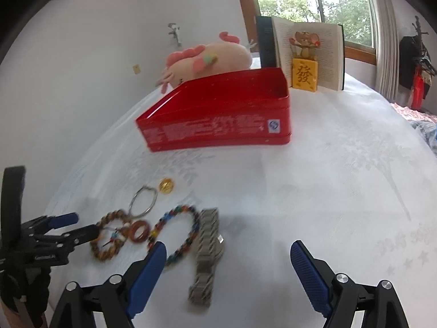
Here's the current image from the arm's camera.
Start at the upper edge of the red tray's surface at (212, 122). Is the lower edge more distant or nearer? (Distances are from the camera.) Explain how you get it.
Normal (right, down, forward): (-0.26, 0.64, -0.72)
Result: more distant

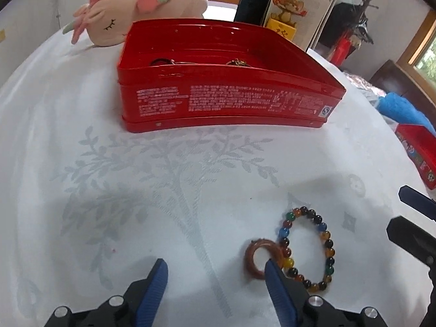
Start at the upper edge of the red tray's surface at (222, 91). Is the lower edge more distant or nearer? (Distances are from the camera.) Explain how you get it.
Normal (right, down, forward): (0.27, 0.77, -0.58)
Result: more distant

